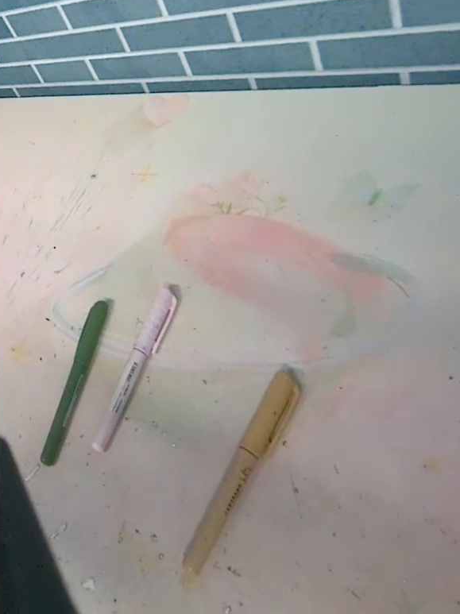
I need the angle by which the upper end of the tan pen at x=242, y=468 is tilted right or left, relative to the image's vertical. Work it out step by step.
Ends: upper x=295, y=370; lower x=186, y=570
Result: 29° right
